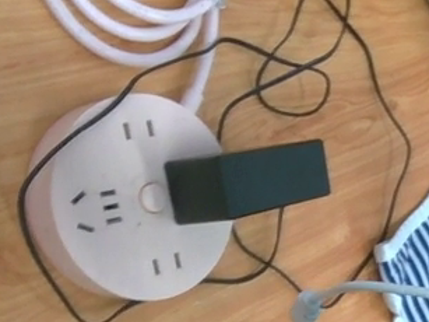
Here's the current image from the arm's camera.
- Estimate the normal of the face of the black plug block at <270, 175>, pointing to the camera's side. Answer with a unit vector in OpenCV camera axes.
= (0.59, -0.08, -0.80)
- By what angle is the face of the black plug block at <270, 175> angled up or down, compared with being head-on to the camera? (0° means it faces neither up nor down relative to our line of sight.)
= 5° up
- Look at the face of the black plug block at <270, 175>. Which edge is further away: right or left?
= Right
